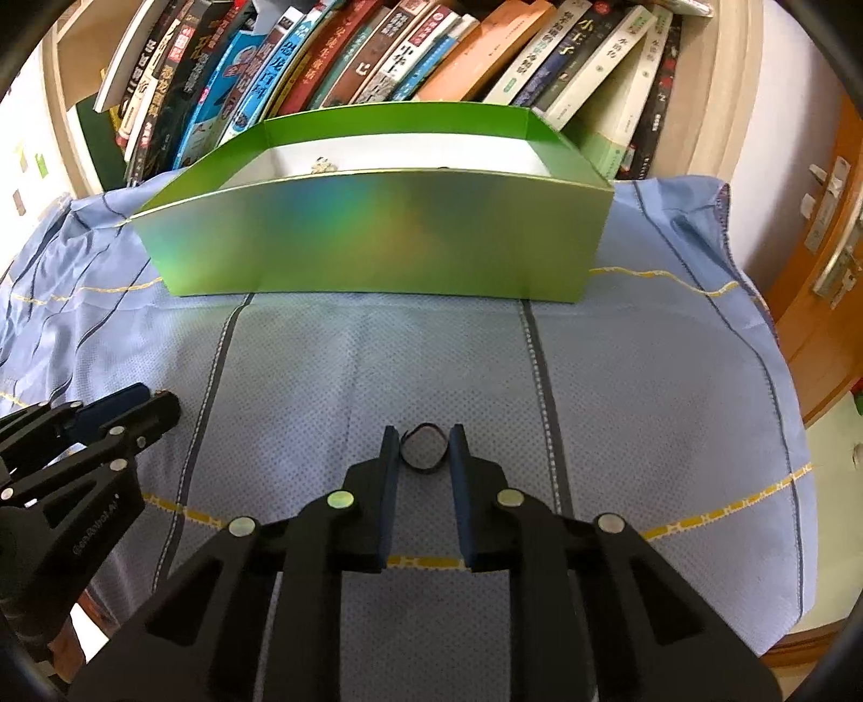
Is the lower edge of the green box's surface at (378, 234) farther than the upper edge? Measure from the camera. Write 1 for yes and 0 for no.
1

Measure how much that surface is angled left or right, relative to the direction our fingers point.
5° left

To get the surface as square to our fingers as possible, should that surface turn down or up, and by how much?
turn it 38° up

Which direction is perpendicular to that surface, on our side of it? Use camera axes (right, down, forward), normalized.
(-0.06, 0.79, -0.61)

